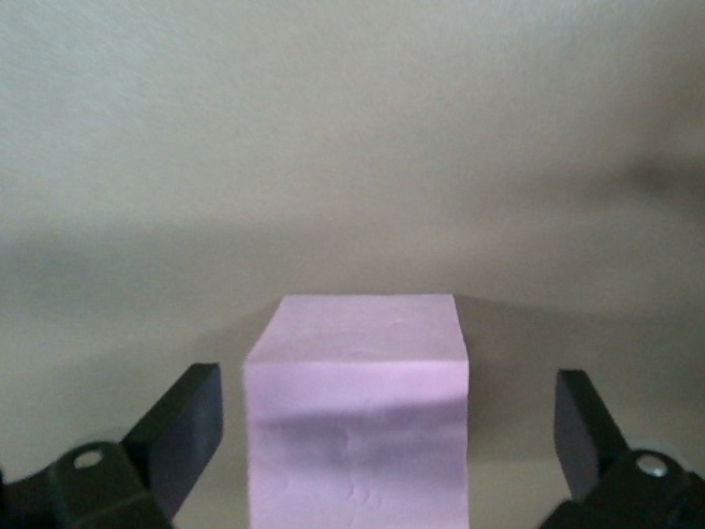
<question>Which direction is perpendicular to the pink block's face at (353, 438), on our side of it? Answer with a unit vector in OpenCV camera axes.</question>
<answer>(-0.10, 0.26, -0.96)</answer>
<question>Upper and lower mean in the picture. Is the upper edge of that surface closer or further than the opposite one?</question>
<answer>Closer.</answer>
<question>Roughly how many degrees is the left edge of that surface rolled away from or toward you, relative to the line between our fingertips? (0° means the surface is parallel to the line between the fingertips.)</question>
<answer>Toward me by 1°.</answer>
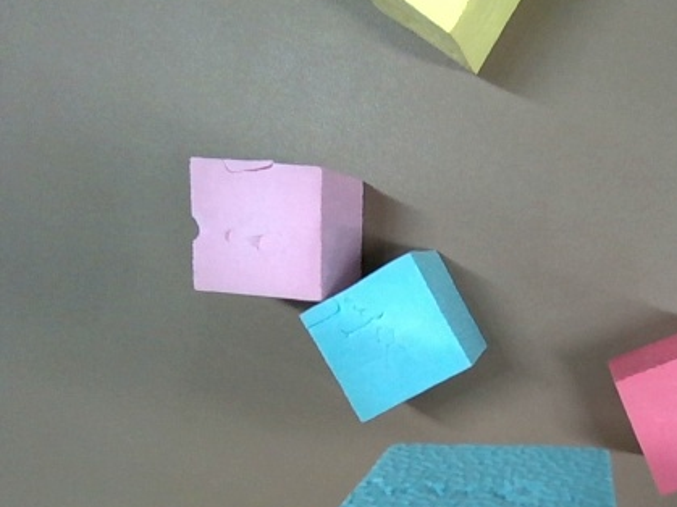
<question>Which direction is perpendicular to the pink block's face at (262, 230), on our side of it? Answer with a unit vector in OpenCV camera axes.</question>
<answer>(-0.36, 0.01, -0.93)</answer>
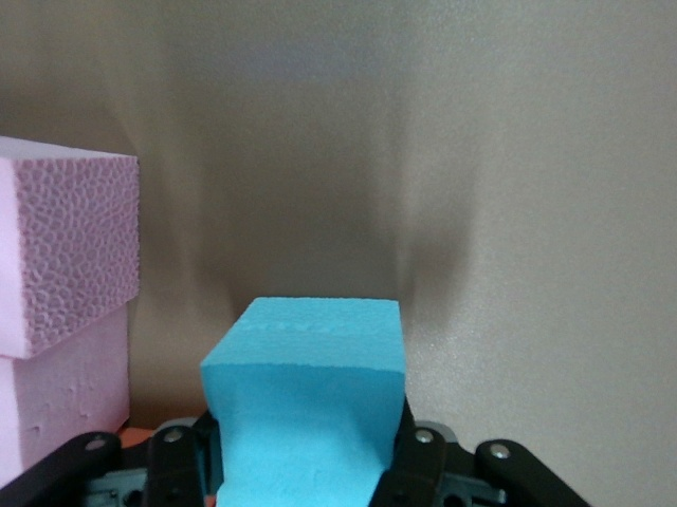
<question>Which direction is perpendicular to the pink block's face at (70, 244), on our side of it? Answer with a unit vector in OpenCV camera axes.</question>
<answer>(0.99, 0.14, -0.08)</answer>
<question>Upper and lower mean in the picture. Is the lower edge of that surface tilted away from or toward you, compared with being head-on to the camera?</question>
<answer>Away from me.</answer>
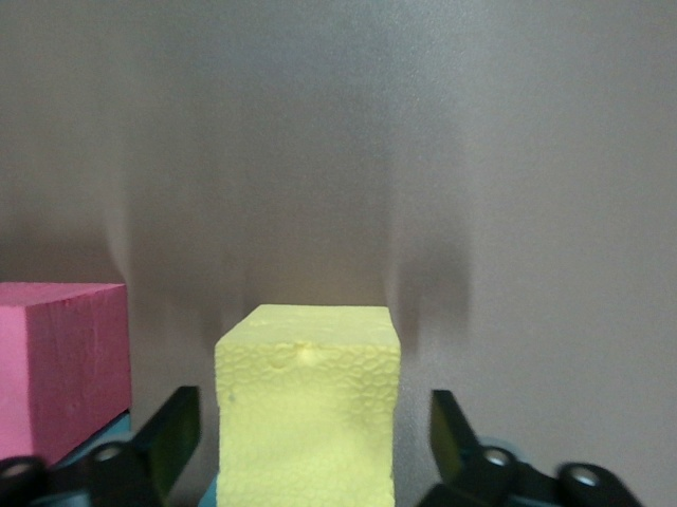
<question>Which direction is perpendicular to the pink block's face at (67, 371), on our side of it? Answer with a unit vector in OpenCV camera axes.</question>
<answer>(1.00, 0.00, -0.05)</answer>
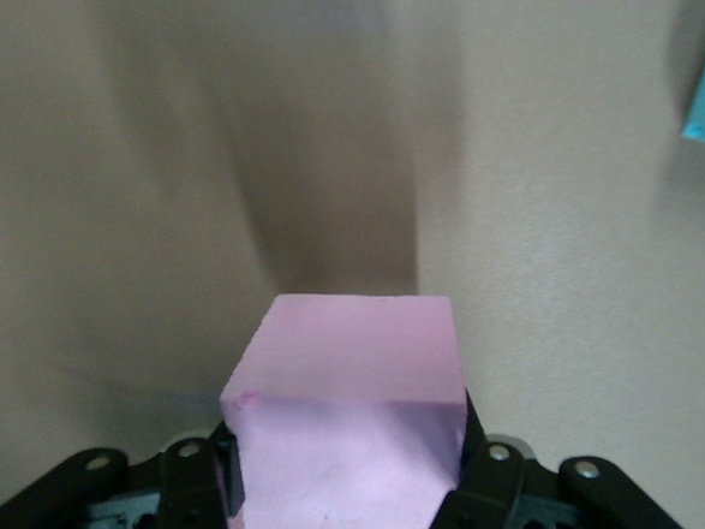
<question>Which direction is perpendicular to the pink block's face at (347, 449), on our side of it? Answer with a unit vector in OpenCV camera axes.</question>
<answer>(-0.12, 0.35, -0.93)</answer>
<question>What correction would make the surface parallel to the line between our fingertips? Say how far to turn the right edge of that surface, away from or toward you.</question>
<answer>Turn it away from me by 3°.</answer>
